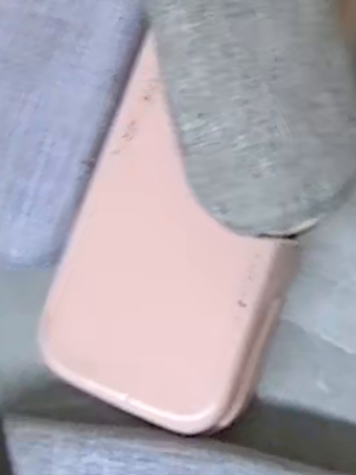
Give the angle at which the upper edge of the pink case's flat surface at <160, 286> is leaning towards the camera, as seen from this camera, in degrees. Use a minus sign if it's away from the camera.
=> -1
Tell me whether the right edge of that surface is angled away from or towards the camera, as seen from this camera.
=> Towards.
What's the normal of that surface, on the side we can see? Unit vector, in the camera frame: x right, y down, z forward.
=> [-0.29, -0.05, -0.95]
